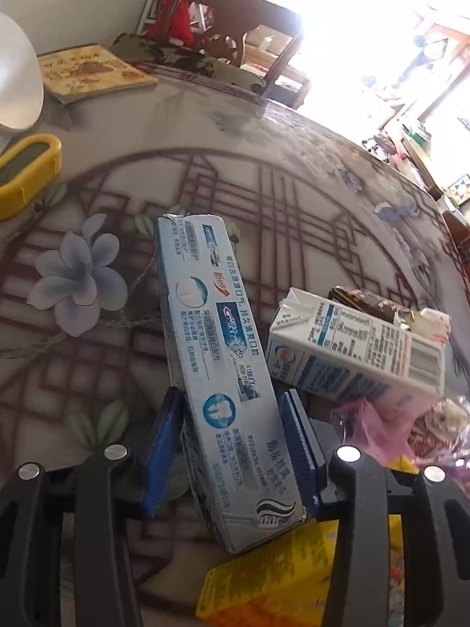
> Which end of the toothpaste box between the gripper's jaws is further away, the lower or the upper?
The upper end
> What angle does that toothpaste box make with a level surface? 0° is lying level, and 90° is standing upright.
2 deg
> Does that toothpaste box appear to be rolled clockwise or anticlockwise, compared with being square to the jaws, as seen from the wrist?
Anticlockwise
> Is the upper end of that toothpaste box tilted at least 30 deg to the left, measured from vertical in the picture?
No
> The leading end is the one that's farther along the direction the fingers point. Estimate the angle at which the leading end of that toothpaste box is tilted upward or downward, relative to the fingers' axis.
Upward by 58 deg
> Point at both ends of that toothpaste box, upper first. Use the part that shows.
(185, 211) and (263, 547)
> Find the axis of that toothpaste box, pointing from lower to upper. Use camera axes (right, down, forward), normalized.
[-0.23, -0.92, 0.31]
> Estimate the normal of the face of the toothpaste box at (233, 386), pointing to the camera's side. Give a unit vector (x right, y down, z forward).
[0.37, -0.39, -0.84]
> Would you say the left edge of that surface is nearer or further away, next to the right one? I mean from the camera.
Nearer
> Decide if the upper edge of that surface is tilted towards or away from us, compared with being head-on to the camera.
Away from us
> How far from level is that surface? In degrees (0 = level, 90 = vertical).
2 deg
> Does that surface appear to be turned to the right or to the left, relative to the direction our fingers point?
To the right
